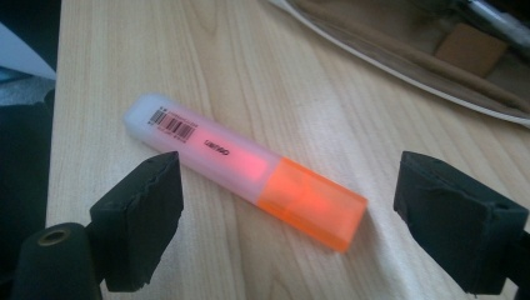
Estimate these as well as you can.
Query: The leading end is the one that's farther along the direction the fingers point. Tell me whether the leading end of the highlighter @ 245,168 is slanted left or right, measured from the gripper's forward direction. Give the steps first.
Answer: Ends: left 131,105; right 357,229
Axis, right to left (right, down, forward): (-0.86, -0.44, 0.25)
Fingers: (-0.01, -0.31, 0.95)
Result: Left
